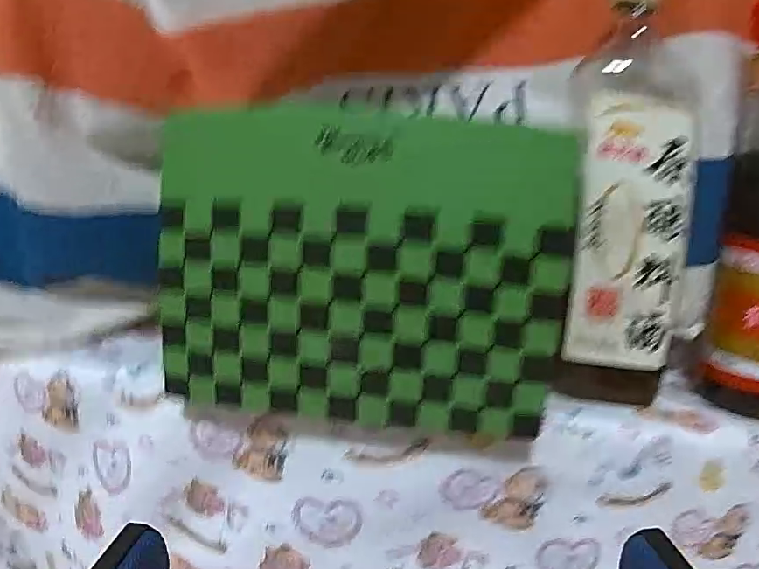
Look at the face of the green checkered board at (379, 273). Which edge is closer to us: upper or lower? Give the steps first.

Normal (right, down, forward): [-0.12, 0.19, -0.98]
Result: upper

